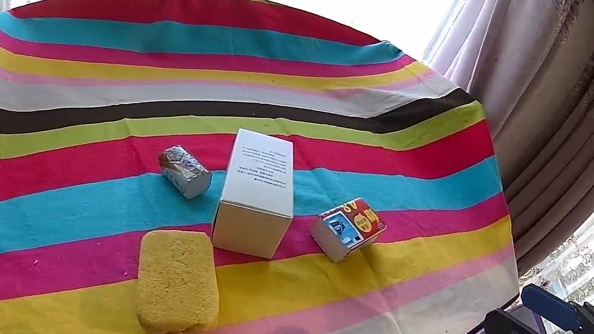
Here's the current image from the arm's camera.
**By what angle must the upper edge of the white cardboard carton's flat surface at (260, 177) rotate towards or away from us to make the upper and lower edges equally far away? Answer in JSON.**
{"turn": "towards", "degrees": 49}

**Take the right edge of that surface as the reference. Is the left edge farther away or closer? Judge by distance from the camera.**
Closer

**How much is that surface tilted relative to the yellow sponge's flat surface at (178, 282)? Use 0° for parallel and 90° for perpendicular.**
0°

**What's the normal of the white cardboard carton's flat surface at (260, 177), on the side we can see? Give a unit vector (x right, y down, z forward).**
(0.35, -0.74, -0.57)

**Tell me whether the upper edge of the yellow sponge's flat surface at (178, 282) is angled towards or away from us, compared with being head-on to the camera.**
Away

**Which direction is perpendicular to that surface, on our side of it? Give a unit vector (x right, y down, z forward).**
(0.35, -0.75, -0.56)

